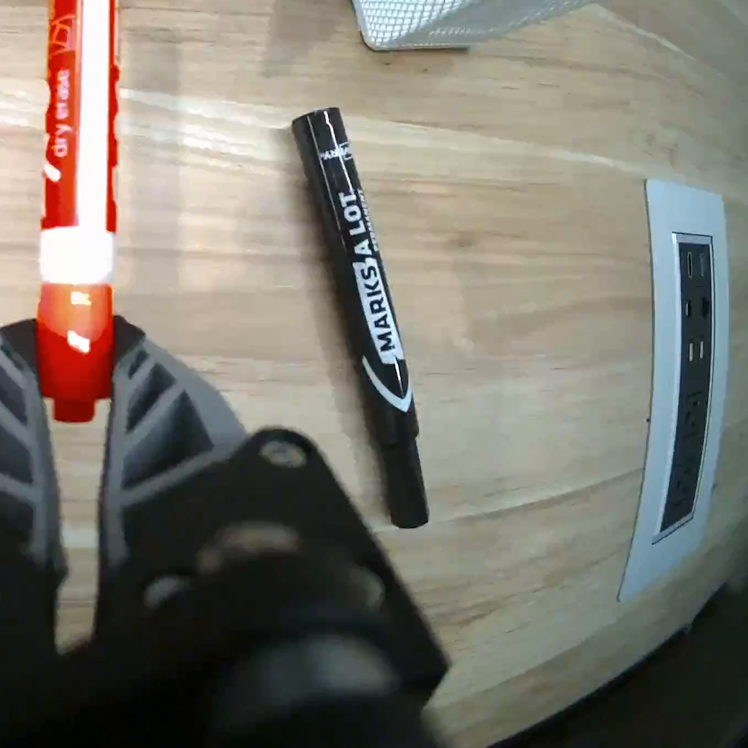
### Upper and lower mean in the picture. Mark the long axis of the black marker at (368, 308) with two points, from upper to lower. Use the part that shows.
(312, 111) and (413, 527)

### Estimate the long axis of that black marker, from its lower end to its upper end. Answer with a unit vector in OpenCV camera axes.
x=-0.19, y=-0.94, z=-0.27

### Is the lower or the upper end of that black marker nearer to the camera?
upper

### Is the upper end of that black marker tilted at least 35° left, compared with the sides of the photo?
no

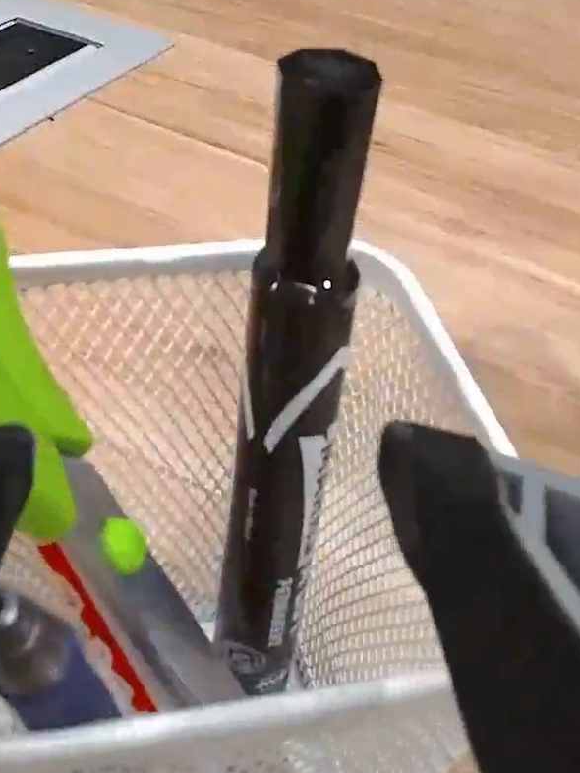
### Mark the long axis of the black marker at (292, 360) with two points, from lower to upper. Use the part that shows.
(248, 693) and (331, 49)

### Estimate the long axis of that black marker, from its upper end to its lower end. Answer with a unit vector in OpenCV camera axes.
x=-0.10, y=0.75, z=0.65

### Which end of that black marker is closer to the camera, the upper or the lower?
upper

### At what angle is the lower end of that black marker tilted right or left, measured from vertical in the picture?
7° left

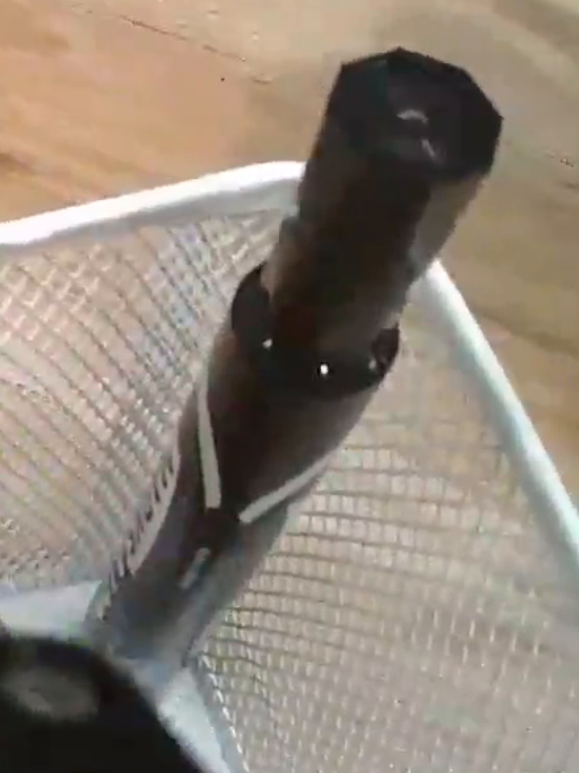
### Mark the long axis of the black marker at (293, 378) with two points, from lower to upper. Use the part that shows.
(126, 679) and (441, 61)

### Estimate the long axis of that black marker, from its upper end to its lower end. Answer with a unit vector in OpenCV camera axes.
x=-0.25, y=0.50, z=0.83

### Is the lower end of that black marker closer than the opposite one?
no

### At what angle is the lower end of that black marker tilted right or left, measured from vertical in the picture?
27° left

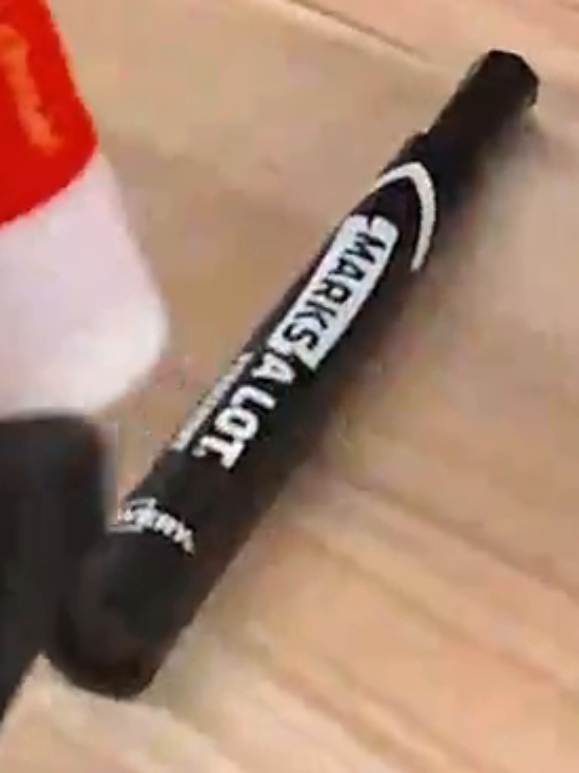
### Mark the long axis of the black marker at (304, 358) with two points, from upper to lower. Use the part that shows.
(520, 58) and (73, 680)

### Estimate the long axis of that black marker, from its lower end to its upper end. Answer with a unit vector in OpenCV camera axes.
x=0.42, y=-0.60, z=0.68

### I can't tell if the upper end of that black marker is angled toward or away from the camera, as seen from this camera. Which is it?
away

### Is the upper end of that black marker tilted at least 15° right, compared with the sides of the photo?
yes

